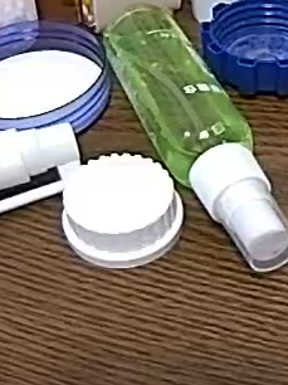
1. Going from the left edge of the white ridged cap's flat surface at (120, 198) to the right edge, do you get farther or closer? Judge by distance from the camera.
Closer.
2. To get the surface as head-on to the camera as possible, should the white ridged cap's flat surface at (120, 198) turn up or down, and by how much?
Turn it down by 43 deg.
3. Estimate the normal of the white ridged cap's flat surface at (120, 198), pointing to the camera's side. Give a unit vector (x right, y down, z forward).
x=-0.10, y=-0.68, z=-0.73
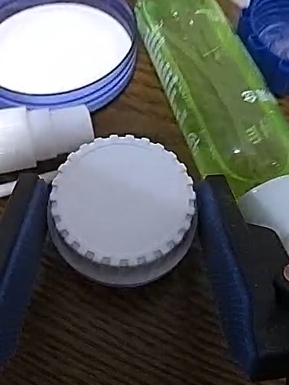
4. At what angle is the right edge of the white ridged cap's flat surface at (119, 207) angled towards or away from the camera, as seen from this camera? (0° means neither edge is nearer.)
0 deg.
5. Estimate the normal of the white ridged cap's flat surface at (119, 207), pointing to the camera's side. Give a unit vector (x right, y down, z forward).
x=0.05, y=-0.37, z=-0.93
